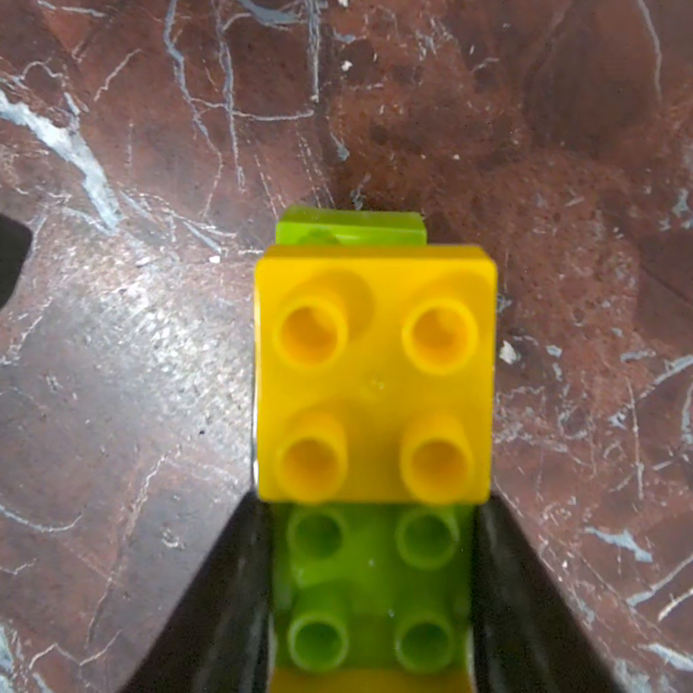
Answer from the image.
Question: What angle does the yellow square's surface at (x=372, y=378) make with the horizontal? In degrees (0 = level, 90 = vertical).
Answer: 7 degrees

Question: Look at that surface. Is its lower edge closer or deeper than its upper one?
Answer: deeper

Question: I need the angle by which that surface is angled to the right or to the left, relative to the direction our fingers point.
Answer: right by 2 degrees

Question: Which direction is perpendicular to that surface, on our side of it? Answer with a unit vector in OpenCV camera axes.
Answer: [-0.02, 0.28, -0.96]

